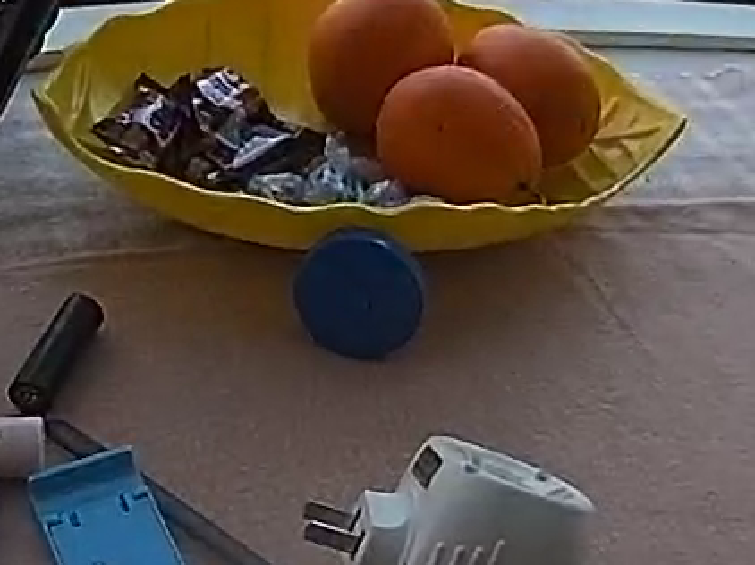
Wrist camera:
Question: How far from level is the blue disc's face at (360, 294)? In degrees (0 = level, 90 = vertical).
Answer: 79 degrees

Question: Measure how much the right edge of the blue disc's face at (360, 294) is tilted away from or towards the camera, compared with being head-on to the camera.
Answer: 10 degrees towards

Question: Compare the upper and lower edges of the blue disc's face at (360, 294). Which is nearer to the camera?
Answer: upper

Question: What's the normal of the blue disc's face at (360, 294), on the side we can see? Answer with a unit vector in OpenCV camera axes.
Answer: (-0.14, 0.40, -0.91)

